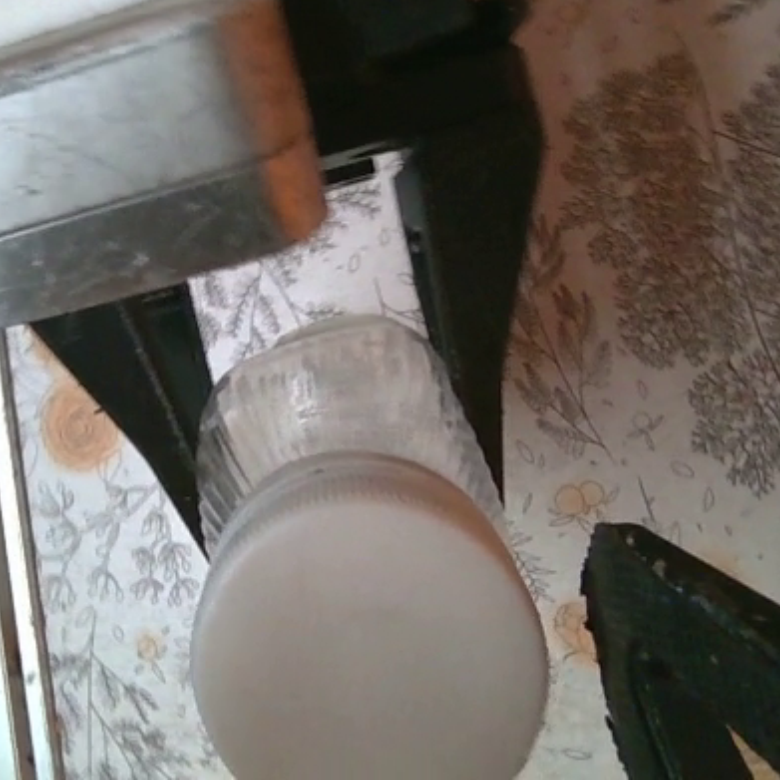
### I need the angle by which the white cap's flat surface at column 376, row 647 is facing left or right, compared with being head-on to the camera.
Right by 1°

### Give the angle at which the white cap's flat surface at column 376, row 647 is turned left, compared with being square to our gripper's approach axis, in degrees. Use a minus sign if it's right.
7

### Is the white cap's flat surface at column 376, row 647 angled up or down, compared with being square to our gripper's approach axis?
Up

